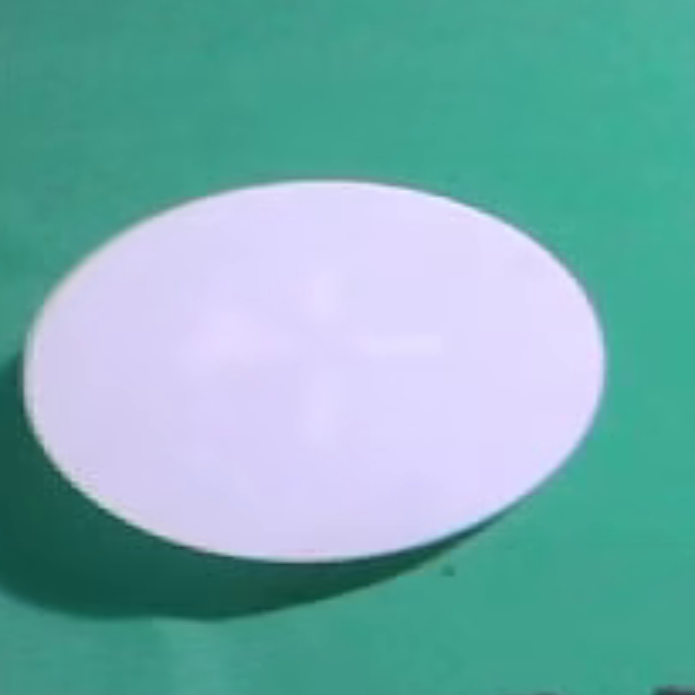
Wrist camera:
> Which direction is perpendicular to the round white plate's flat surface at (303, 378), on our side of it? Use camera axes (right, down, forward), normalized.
x=-0.08, y=-0.76, z=-0.65
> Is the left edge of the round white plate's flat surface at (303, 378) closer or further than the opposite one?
Further.
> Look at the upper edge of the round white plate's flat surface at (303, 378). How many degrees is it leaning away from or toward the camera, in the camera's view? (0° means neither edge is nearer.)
49° away.
